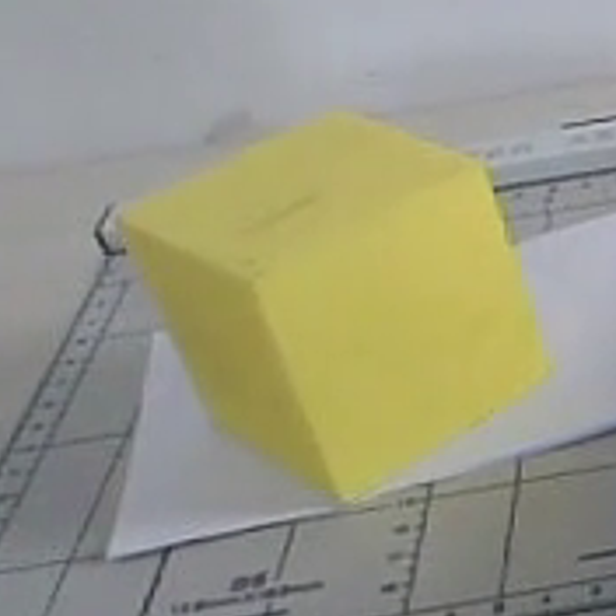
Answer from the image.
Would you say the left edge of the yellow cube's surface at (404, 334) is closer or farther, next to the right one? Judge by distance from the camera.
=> Closer
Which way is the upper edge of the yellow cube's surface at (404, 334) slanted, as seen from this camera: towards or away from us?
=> Towards
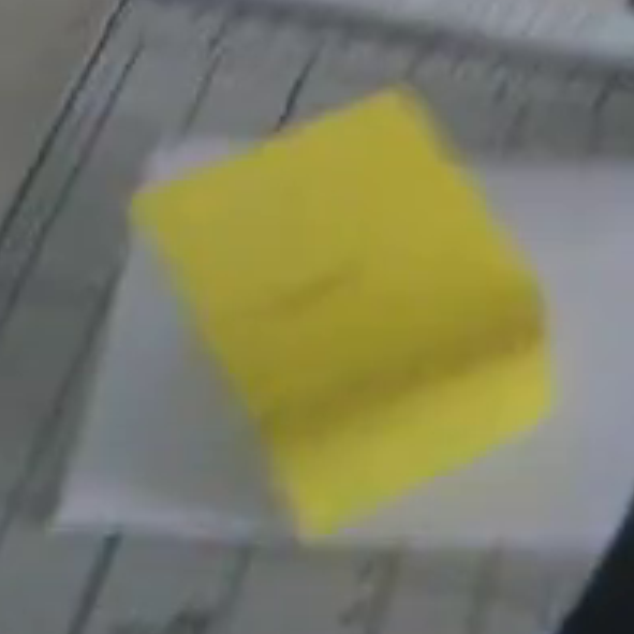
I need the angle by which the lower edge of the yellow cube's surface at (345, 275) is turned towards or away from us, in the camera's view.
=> Towards by 35 degrees
